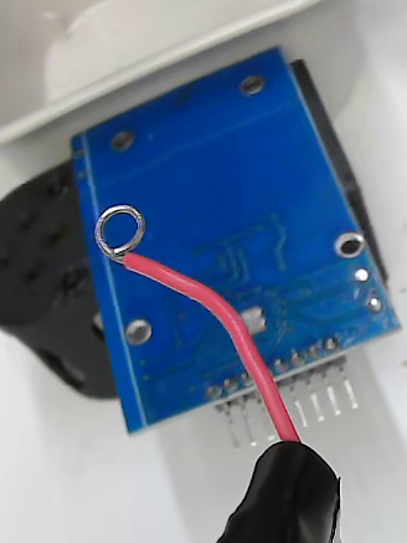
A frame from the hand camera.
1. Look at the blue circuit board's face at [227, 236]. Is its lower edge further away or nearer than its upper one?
Nearer
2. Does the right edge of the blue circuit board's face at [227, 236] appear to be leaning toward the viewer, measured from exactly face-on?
Yes
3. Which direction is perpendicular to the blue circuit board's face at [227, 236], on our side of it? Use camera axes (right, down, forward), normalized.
(-0.37, -0.52, -0.77)
